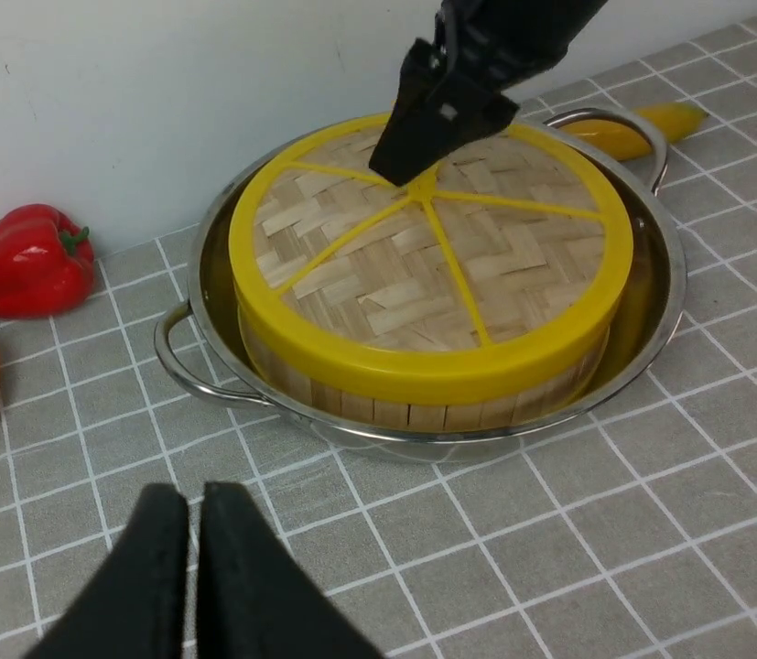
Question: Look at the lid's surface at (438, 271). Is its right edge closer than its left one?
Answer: nope

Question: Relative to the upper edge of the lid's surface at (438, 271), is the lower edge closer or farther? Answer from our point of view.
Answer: closer

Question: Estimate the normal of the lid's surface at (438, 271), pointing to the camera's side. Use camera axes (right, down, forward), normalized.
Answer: x=0.08, y=-0.61, z=-0.79

